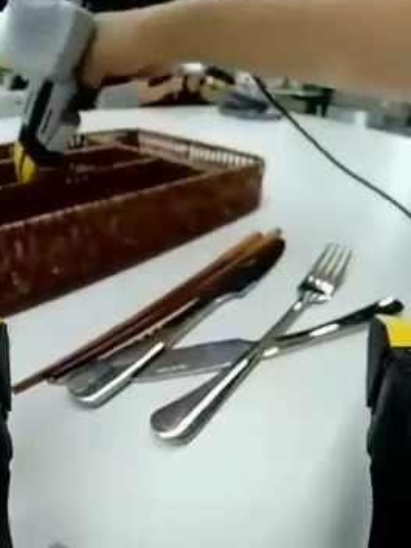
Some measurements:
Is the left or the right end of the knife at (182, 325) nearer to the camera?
Left
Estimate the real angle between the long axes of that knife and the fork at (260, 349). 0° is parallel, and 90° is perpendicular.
3 degrees
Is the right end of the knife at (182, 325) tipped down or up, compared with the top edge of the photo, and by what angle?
36 degrees up
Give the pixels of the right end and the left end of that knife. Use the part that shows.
(284, 242) and (73, 396)
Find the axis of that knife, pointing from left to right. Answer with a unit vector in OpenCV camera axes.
x=0.59, y=-0.40, z=0.70
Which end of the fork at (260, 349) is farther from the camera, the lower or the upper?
Upper
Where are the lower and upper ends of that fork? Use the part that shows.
(160, 437) and (346, 247)
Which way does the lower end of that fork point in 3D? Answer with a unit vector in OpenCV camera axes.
x=-0.63, y=0.37, z=-0.68
